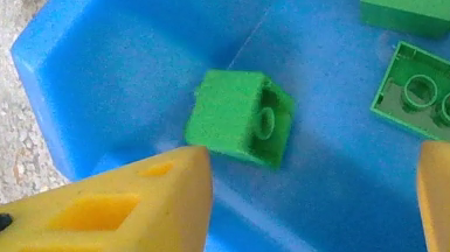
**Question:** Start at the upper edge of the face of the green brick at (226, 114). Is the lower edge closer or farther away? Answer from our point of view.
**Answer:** closer

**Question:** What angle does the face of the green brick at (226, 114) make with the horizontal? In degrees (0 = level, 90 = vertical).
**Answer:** 13 degrees

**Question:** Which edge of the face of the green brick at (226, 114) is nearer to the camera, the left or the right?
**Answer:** right

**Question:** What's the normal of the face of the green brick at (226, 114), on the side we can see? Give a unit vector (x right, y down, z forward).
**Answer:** (-0.45, -0.23, -0.86)

